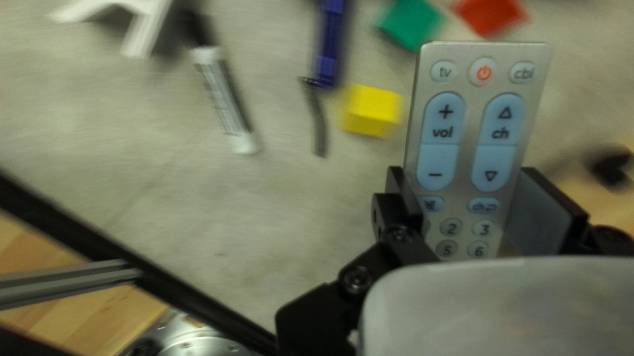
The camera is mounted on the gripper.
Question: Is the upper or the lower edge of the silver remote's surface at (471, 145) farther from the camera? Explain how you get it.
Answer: Normal (right, down, forward): x=-0.04, y=0.42, z=-0.91
Result: lower

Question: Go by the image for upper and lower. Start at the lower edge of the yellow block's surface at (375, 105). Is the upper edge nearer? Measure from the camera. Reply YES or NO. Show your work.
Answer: Normal (right, down, forward): x=0.27, y=-0.09, z=-0.96
Result: NO

